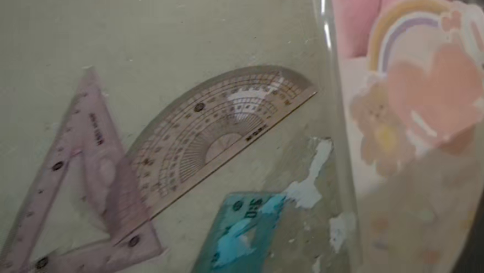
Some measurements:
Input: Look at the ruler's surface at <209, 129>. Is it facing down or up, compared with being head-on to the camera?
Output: up
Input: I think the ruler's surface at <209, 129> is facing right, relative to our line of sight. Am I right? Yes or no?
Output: no
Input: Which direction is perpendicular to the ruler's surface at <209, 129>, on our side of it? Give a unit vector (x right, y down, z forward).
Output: [-0.37, -0.43, -0.82]
